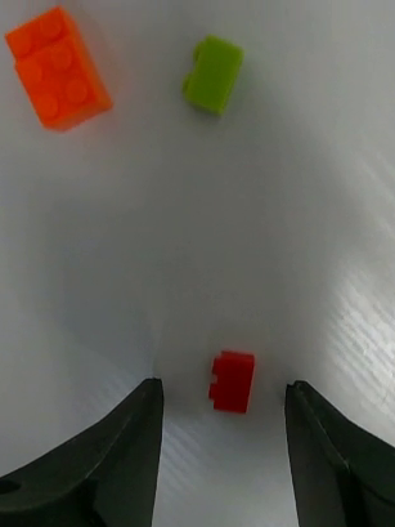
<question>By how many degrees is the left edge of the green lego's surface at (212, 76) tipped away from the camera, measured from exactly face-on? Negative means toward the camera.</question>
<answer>6</answer>
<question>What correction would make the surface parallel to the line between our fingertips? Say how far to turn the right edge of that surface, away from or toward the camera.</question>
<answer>Turn it away from the camera by 5 degrees</answer>
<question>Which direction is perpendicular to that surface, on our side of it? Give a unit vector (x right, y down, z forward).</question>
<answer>[-0.14, 0.17, -0.98]</answer>
